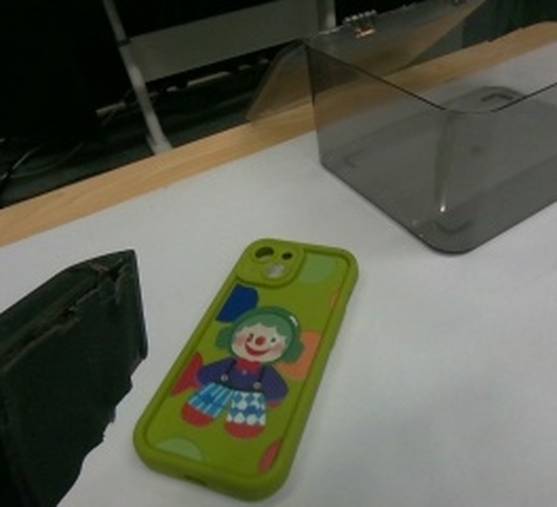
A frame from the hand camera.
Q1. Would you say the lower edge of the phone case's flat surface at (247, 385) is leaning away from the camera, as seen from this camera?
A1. no

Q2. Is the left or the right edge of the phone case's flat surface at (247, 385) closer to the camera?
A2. right

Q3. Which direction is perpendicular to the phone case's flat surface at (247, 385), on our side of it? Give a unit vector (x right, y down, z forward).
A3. x=-0.14, y=-0.73, z=-0.67

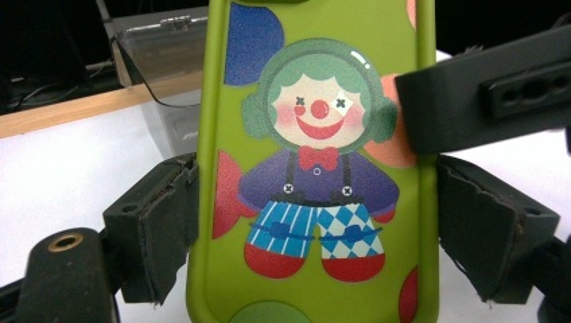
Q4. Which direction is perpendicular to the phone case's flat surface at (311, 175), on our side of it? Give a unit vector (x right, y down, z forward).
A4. x=0.01, y=-0.11, z=-0.99

